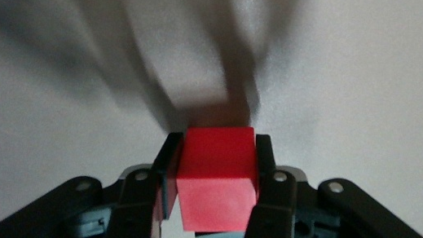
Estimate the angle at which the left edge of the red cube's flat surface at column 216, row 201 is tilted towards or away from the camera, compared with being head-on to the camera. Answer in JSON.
{"direction": "away", "degrees": 5}
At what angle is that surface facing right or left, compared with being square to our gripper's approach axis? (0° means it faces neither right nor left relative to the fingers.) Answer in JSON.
{"direction": "left", "degrees": 1}
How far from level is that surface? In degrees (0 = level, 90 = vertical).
12°
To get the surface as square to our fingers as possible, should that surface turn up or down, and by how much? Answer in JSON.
{"turn": "up", "degrees": 18}
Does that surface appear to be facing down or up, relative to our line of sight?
down
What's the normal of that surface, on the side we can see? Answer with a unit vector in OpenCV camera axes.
[-0.08, 0.59, -0.80]
